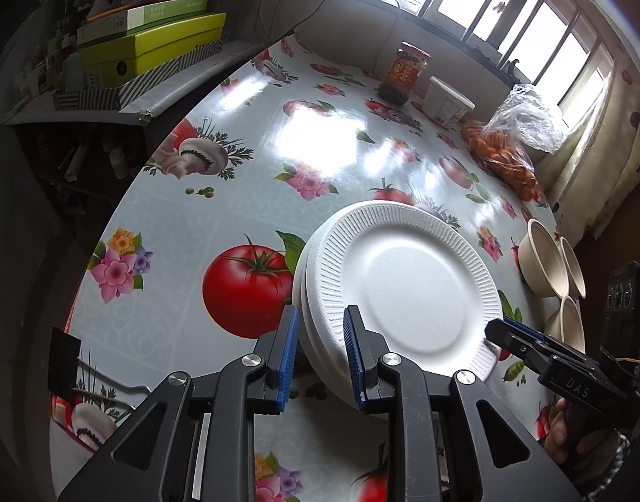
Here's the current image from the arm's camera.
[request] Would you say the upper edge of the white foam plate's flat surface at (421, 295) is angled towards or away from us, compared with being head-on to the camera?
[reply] away
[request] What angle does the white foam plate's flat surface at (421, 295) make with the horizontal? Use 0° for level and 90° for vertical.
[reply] 4 degrees
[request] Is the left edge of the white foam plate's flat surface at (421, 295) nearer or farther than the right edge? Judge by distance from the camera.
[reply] nearer
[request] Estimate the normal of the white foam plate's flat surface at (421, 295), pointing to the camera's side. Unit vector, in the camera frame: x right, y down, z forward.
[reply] (0.25, -0.55, -0.79)
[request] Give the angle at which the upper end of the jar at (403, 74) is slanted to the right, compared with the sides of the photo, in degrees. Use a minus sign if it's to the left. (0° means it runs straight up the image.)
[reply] 28
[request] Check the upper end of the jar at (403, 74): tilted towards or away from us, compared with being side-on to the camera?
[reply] towards
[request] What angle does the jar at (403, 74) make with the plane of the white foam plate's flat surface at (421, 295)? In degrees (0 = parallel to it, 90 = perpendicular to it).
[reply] 86 degrees
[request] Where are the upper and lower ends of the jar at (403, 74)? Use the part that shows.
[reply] (417, 48) and (388, 102)
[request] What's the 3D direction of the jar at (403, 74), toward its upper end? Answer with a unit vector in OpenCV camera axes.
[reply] (0.29, -0.51, -0.81)
